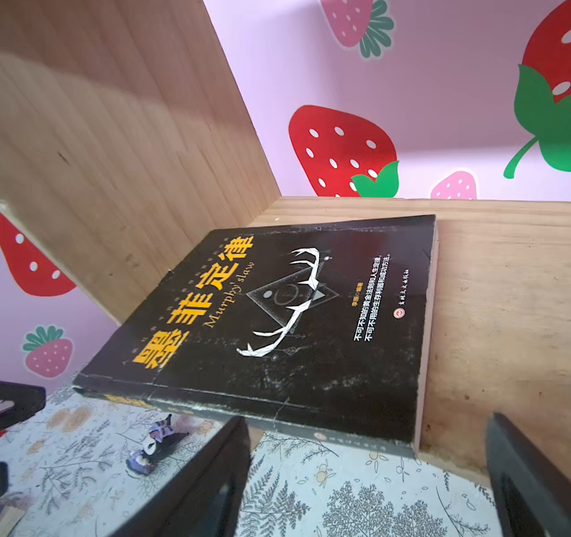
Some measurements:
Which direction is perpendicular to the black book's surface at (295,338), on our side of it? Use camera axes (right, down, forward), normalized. x=-0.37, y=-0.75, z=-0.56
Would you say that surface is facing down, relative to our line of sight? No
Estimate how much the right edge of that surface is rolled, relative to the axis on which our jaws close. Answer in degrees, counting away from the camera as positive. -12
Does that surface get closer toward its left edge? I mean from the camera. No
